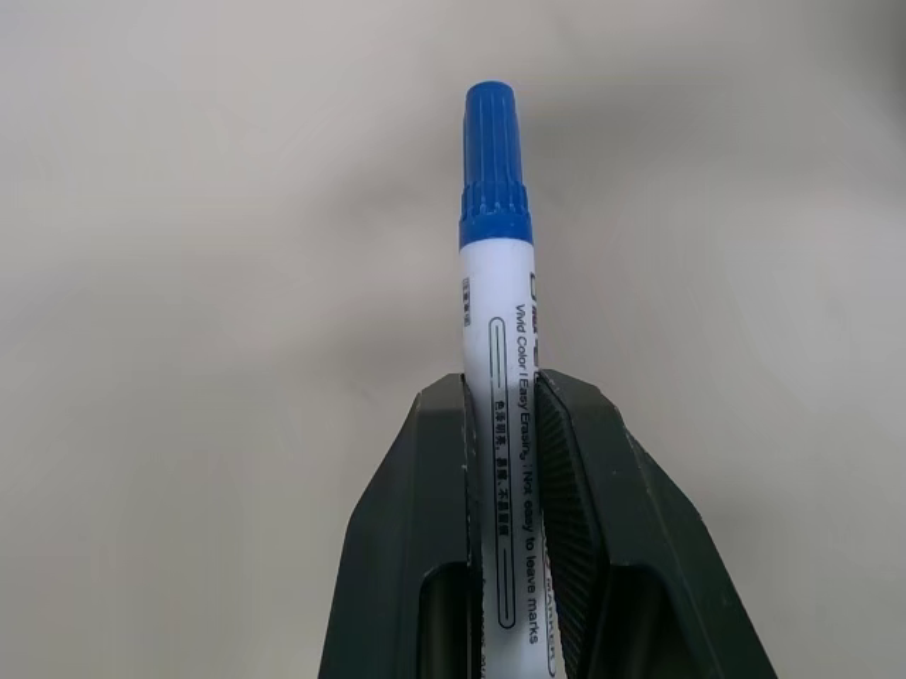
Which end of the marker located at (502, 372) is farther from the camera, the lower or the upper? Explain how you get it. Ends: upper (484, 82); lower (520, 678)
Axis, lower to upper (right, down, forward): x=-0.04, y=-0.98, z=0.19
Result: upper
